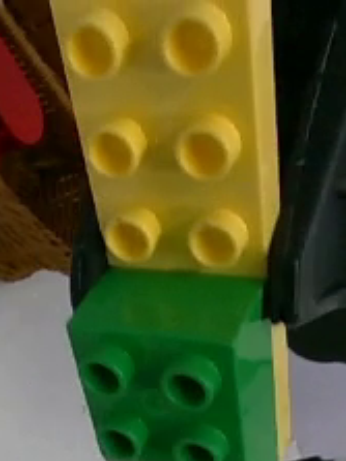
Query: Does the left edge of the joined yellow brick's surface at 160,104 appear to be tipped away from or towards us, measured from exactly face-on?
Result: Away from us.
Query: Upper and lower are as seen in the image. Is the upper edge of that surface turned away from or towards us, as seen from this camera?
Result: Towards us.
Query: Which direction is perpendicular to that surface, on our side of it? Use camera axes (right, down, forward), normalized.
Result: x=-0.29, y=0.45, z=-0.84
